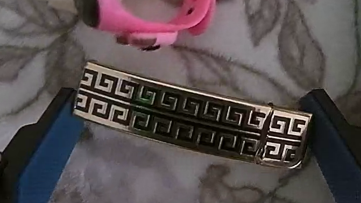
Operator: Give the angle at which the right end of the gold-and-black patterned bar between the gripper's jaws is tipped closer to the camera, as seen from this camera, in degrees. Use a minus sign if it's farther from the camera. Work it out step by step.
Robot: Ends: right column 308, row 146; left column 77, row 85
Axis, left to right (right, down, forward): x=0.96, y=0.27, z=-0.08
Result: 2
